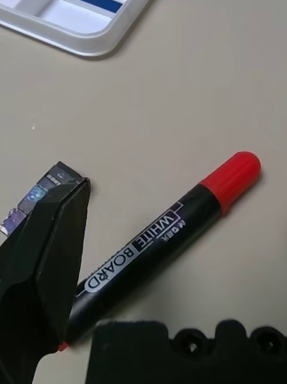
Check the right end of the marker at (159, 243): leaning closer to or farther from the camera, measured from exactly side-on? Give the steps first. Ends: right (257, 157); left (52, 336)
Axis, left to right (right, down, forward): x=0.76, y=-0.61, z=0.20
Result: farther from the camera
